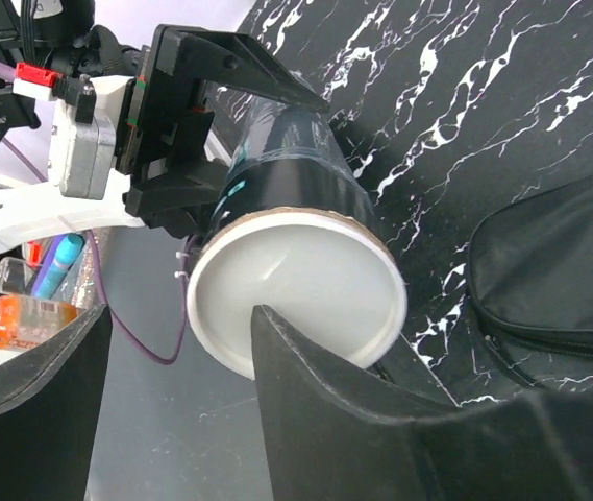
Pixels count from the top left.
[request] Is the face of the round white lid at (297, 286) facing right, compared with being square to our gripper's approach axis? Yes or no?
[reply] No
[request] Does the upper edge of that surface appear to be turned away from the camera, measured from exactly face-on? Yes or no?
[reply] No
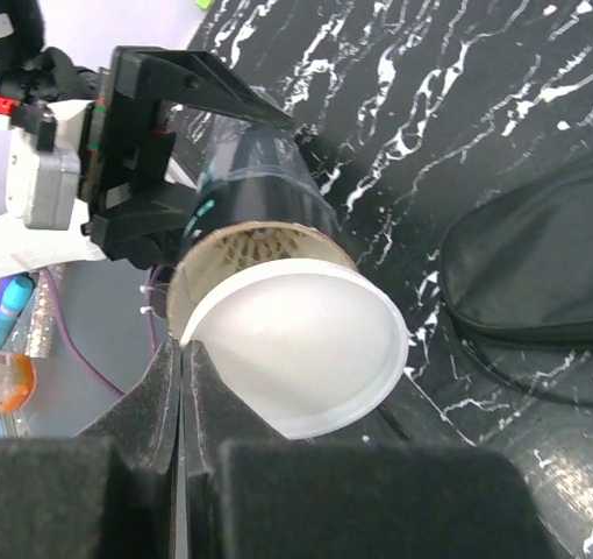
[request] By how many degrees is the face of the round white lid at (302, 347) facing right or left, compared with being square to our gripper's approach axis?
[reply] Right by 1 degree
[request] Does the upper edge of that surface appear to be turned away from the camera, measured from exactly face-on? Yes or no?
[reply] No
